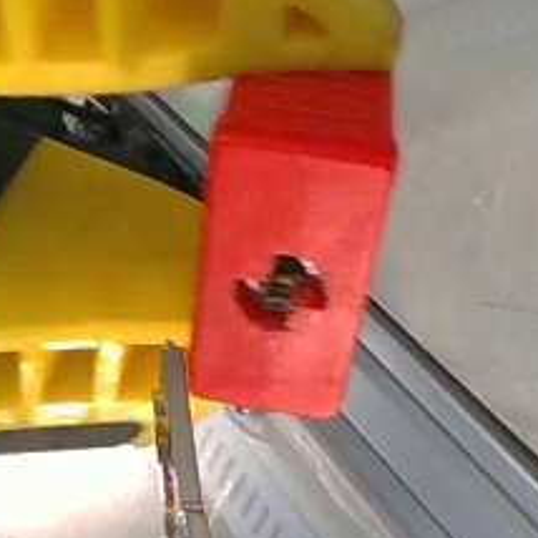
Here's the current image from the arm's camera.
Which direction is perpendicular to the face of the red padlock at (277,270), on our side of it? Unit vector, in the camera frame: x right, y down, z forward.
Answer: (-0.09, 0.56, -0.82)
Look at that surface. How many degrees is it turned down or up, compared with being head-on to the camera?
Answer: down by 34°
